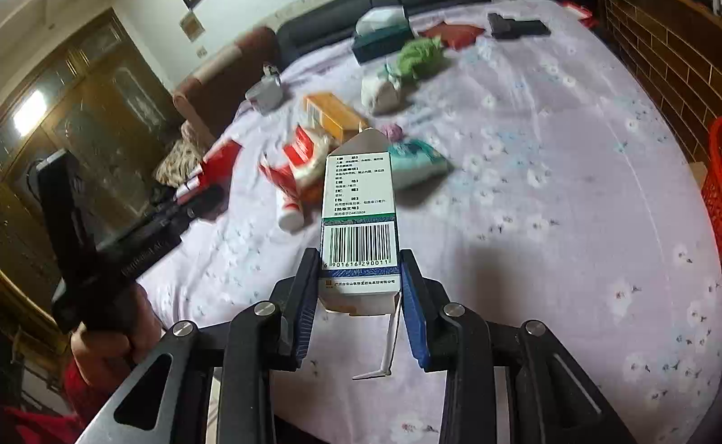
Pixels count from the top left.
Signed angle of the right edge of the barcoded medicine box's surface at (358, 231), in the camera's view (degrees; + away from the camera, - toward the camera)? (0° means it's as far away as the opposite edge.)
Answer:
-7
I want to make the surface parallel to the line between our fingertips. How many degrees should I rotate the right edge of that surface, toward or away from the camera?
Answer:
Turn it 7 degrees away from the camera.
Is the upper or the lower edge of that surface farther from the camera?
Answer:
Upper.
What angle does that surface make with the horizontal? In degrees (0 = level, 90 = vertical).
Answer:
21 degrees.
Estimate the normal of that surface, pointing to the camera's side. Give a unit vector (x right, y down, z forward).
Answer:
x=-0.11, y=-0.44, z=-0.89
